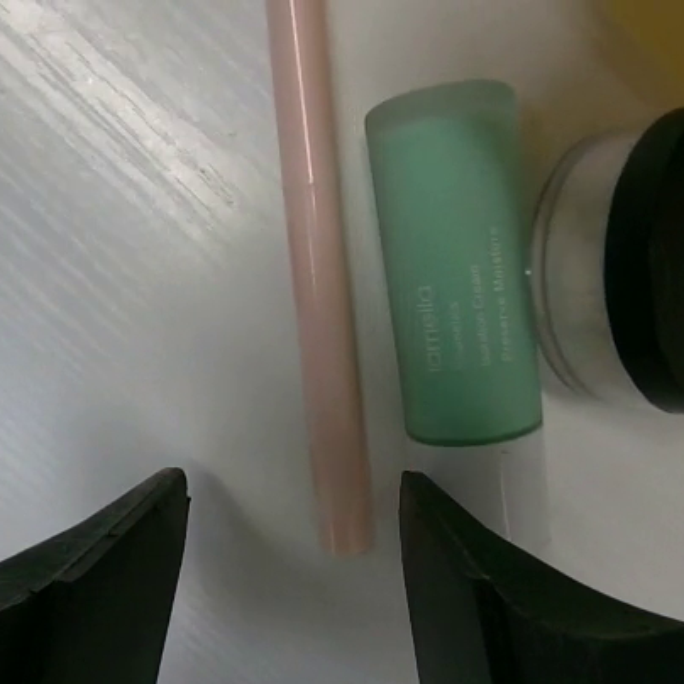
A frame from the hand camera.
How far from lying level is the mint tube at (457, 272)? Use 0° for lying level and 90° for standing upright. 5°
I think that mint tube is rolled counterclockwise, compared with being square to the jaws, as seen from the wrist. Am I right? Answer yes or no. yes
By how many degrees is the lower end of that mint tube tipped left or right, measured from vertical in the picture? right by 7°
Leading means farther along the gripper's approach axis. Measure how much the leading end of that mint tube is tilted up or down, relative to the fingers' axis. up by 47°
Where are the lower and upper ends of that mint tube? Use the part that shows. (477, 445) and (435, 86)
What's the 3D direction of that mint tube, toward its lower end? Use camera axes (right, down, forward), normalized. x=0.14, y=0.99, z=0.04
